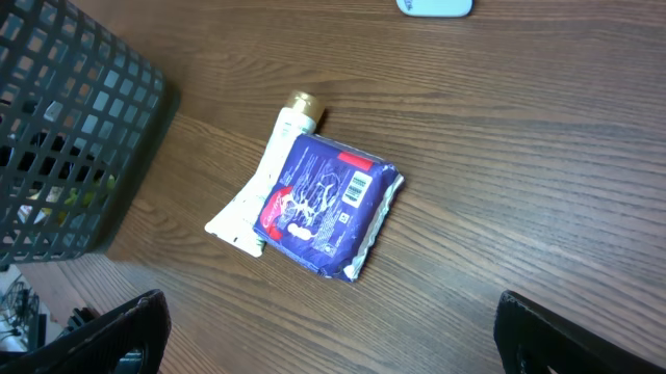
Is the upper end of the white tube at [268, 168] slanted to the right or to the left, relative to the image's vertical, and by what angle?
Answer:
to the right by 30 degrees
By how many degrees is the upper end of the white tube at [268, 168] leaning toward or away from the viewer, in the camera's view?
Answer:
toward the viewer by 6 degrees
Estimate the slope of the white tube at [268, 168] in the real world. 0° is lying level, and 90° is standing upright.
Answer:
2 degrees
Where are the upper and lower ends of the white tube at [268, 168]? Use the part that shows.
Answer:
[310, 94] and [226, 242]
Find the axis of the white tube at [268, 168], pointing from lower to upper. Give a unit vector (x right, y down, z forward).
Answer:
(0.50, -0.86, -0.05)
